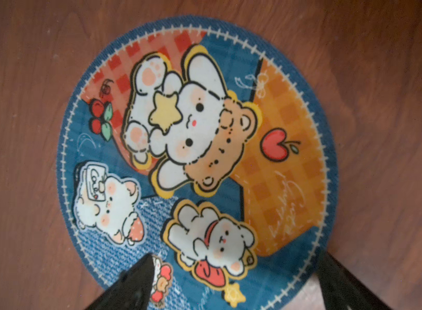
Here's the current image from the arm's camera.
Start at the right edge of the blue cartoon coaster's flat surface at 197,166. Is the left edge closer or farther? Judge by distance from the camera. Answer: Farther.
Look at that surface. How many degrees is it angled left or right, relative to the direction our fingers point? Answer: Left by 11 deg.
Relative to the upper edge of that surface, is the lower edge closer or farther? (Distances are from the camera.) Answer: Farther.
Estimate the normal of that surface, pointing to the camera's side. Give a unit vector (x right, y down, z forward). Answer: (-0.32, 0.09, -0.94)
